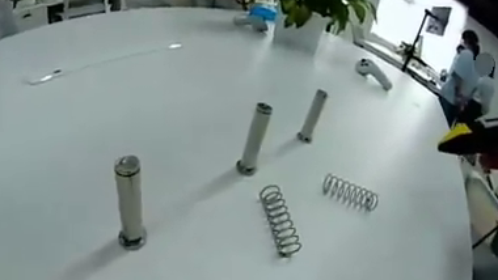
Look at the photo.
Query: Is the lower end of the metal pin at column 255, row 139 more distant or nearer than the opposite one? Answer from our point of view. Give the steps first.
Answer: Ends: lower column 244, row 174; upper column 265, row 103
Axis, upper to lower (right, down, forward): (-0.24, 0.82, 0.52)
Result: more distant
